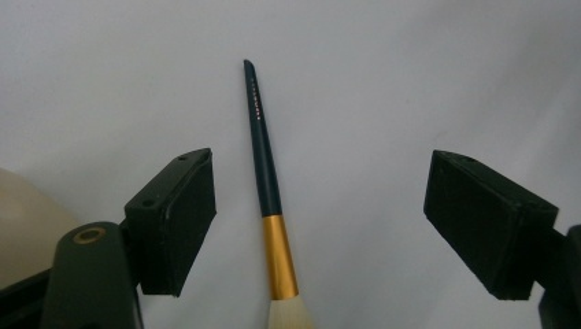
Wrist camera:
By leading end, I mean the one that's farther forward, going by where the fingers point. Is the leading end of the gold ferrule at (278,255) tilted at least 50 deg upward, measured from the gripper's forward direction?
Yes
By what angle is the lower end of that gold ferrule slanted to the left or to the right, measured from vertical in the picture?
8 deg right
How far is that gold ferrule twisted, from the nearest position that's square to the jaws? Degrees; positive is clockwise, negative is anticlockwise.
-10
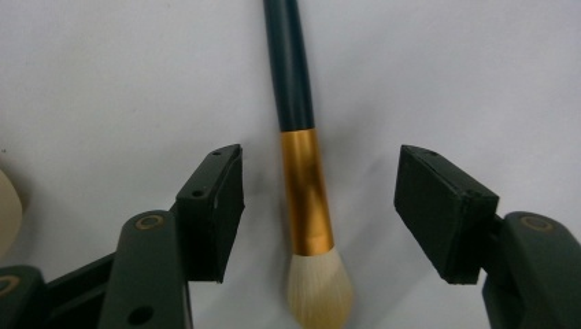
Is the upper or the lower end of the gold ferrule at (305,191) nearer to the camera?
Upper
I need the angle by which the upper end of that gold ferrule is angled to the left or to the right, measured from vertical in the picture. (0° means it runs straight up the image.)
7 deg left
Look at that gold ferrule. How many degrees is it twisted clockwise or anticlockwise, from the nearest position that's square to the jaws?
7 deg anticlockwise
